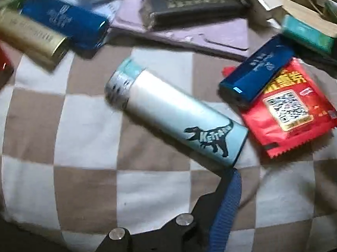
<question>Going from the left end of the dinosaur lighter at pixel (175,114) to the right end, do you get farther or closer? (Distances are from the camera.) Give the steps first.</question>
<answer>Ends: right (241,151); left (112,73)
Axis, left to right (right, down, forward): (0.85, 0.49, -0.16)
Result: Closer</answer>
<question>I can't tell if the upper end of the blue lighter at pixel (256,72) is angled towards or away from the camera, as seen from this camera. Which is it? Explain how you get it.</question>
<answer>Ends: upper (285,42); lower (228,103)
Axis, lower to upper (right, down, forward): (0.67, -0.68, 0.31)
Result: Away from the camera</answer>
